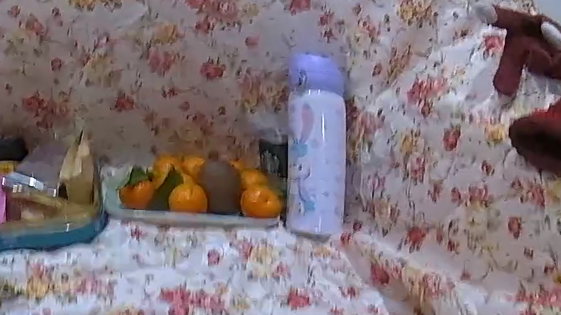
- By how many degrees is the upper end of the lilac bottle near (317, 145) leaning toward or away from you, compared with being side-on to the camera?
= 6° away from me
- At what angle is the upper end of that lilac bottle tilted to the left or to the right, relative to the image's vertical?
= 0°
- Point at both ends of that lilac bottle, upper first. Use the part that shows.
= (314, 54) and (313, 237)
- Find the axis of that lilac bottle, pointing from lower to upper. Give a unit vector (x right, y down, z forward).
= x=0.06, y=-1.00, z=0.06
